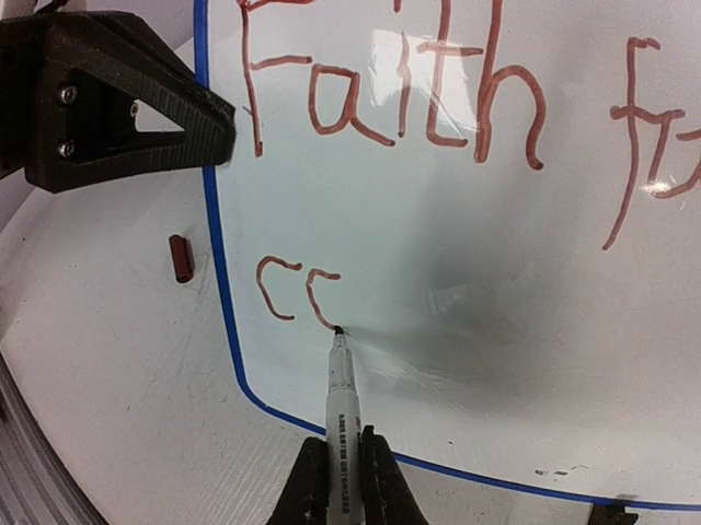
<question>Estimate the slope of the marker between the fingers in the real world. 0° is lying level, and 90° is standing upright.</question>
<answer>34°</answer>
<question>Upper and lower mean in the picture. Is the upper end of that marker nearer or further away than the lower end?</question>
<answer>Further away</answer>
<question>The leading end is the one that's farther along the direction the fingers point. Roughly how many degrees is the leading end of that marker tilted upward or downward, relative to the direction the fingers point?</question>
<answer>1° downward</answer>
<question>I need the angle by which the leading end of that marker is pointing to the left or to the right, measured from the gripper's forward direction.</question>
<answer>2° to the left</answer>
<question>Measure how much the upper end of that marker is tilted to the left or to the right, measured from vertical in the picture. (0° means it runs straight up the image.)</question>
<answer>3° to the left</answer>
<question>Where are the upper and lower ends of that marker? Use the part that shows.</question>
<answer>x=338, y=326 and x=347, y=524</answer>
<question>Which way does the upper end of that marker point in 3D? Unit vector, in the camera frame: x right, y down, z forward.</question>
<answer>x=-0.05, y=-0.43, z=0.90</answer>
